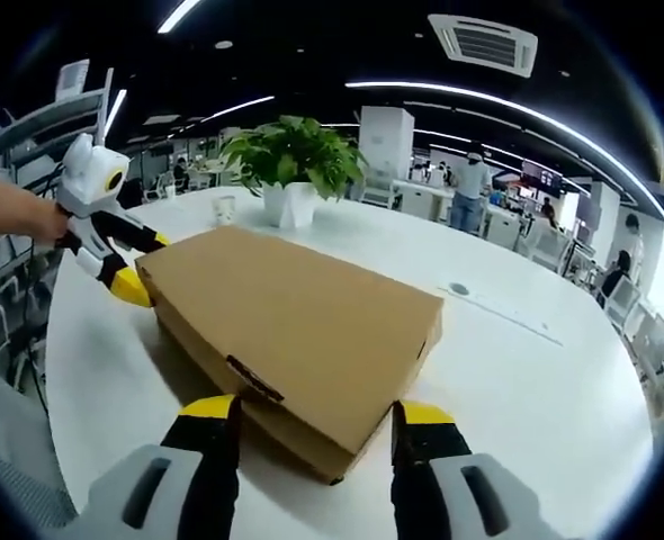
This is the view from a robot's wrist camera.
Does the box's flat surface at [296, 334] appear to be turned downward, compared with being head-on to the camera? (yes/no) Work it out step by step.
Normal (right, down, forward): (0.05, -0.89, -0.46)
Result: No
